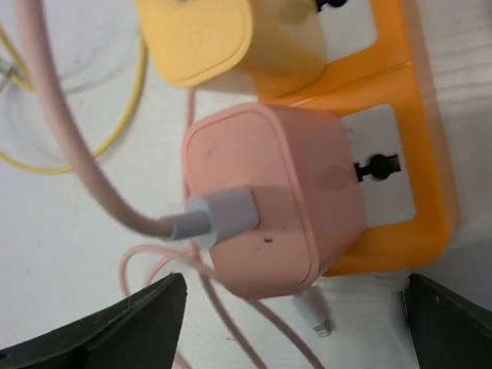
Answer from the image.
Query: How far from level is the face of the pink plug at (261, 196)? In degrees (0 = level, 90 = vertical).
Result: 1°.
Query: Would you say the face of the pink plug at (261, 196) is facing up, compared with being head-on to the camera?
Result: No.
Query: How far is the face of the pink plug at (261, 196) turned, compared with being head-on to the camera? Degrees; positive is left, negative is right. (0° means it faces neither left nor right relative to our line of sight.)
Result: 30
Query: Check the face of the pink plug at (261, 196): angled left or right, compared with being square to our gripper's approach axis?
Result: Left.
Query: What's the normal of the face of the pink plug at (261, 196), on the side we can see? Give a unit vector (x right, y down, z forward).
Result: x=-0.53, y=0.14, z=-0.84
